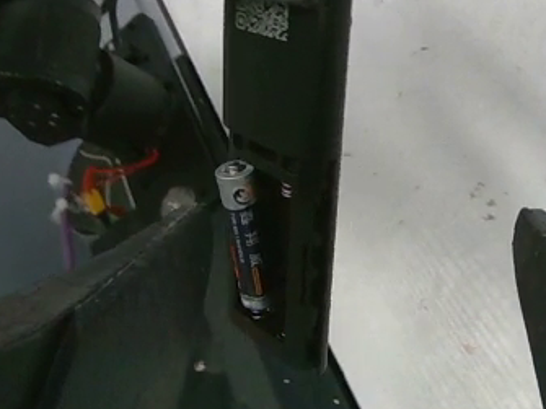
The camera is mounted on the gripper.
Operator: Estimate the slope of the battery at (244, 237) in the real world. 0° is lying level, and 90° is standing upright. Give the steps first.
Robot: Ends: lower (256, 316); upper (232, 160)
Axis, upper to lower (right, down, forward): (0.12, 0.88, 0.45)
Up: (-0.59, -0.25, -0.77)
Result: 40 deg
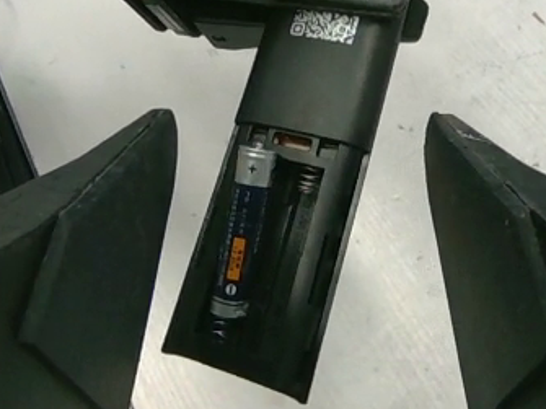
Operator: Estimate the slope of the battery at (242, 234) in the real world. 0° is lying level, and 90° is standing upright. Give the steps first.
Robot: Ends: upper (259, 142); lower (224, 332)
Axis, lower to upper (right, down, forward): (0.17, -0.99, 0.02)
Up: (-0.11, -0.34, -0.93)
Result: 17 deg
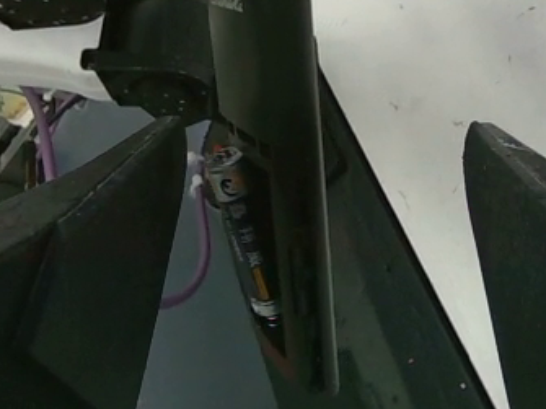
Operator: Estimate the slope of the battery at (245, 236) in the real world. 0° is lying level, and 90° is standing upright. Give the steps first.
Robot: Ends: upper (219, 148); lower (272, 329)
Axis, lower to upper (right, down, forward): (-0.26, -0.88, -0.41)
Up: (-0.74, -0.18, -0.64)
Result: 38 deg
